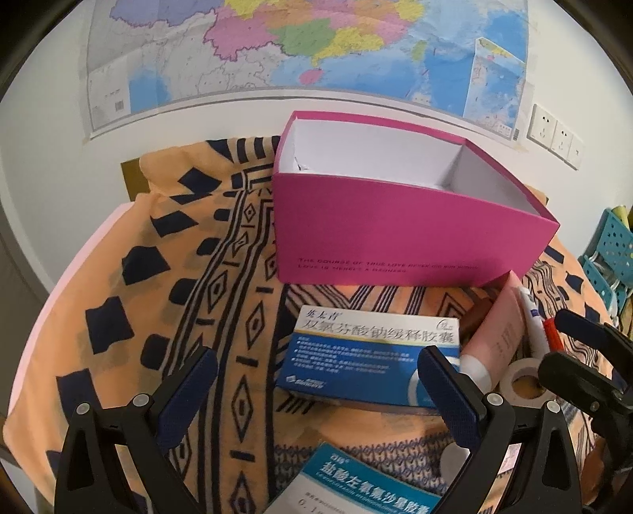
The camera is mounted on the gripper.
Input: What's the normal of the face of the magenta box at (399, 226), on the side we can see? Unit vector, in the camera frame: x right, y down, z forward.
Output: (0.01, 0.71, -0.71)
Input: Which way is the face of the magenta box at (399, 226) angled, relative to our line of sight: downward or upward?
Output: down
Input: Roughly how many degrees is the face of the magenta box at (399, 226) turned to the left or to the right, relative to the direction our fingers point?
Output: 0 degrees
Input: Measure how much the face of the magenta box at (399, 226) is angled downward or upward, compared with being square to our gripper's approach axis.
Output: down by 34 degrees
